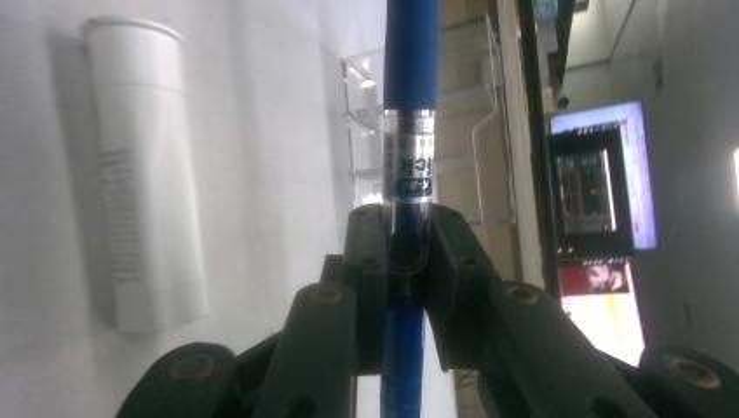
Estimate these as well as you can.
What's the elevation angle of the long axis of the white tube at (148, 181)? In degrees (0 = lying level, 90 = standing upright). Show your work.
Ends: upper (135, 19); lower (161, 331)
Axis, lower to upper (right, down, forward): (-0.04, -1.00, -0.07)
Up: (0.90, -0.09, -0.42)
Result: 5 degrees
